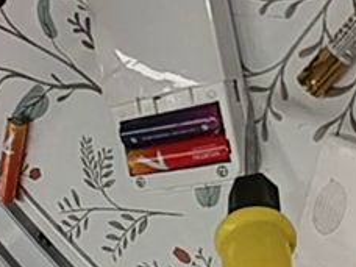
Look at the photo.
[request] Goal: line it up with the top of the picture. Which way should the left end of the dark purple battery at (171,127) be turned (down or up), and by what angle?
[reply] Turn it 12° up.
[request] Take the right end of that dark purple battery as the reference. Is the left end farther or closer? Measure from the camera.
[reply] Farther.
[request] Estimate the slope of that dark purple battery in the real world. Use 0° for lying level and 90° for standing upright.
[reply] 1°.
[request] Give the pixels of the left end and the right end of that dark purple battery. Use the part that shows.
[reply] (120,137) and (221,116)
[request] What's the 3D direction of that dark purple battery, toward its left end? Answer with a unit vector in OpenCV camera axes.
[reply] [-0.83, 0.17, 0.52]
